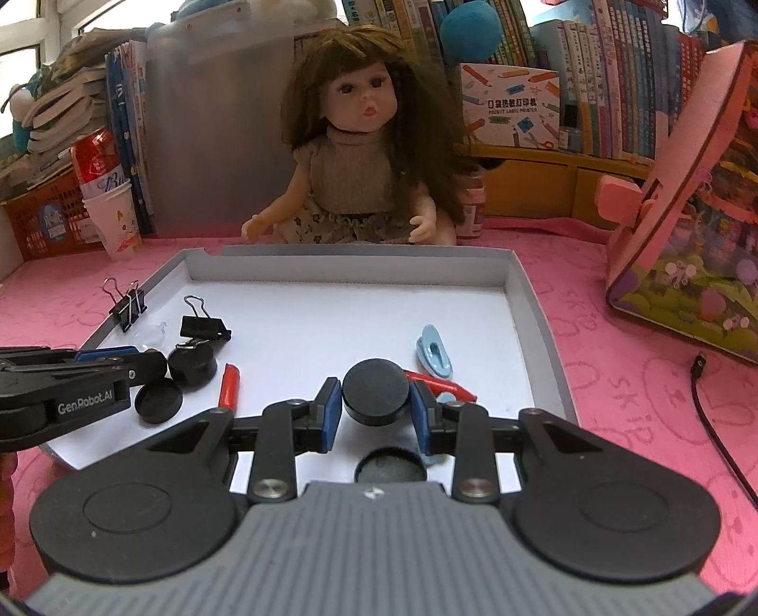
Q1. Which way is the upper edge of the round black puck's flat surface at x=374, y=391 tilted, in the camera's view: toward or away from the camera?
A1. Away

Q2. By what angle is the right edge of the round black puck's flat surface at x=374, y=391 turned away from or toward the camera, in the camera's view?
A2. Toward by 2°

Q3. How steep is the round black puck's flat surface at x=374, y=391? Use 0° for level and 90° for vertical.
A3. 11°

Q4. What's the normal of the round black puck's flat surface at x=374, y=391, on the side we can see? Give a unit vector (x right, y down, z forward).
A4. (-0.02, -0.68, -0.74)

